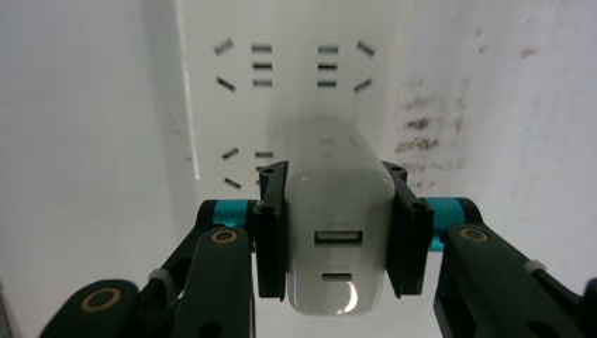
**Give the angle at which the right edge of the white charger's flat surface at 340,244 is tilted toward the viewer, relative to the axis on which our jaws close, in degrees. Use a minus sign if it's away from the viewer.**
-1

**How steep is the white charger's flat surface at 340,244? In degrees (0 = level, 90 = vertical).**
2°

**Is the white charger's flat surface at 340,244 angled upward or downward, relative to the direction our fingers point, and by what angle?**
2° downward

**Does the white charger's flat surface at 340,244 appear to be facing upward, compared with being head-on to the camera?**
no

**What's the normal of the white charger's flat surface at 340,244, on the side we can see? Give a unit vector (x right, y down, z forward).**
x=0.02, y=0.34, z=-0.94

